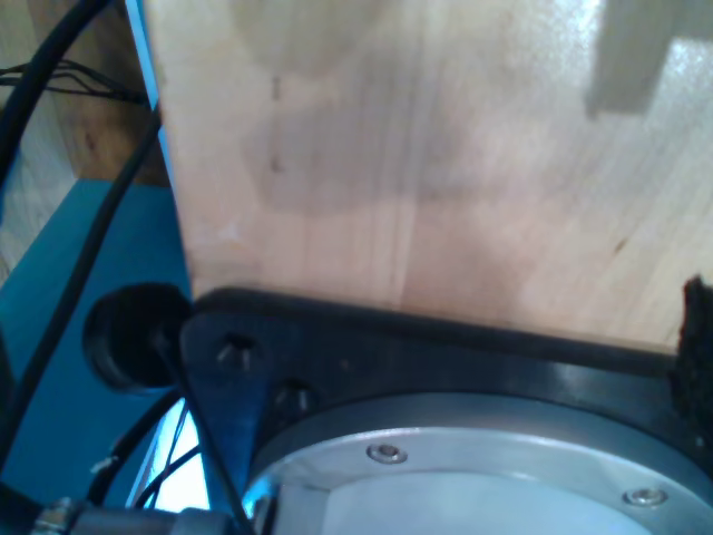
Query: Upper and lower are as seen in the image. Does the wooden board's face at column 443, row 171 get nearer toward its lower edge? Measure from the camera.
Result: nope
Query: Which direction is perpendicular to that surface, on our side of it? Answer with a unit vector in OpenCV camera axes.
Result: [-0.14, 0.70, -0.70]
